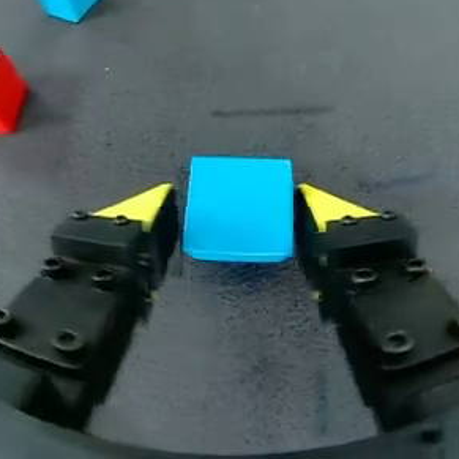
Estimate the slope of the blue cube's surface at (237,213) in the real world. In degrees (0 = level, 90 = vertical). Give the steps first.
Normal (right, down, forward): [-0.04, -0.15, -0.99]
Up: [-0.02, -0.17, -0.98]
Result: 2°
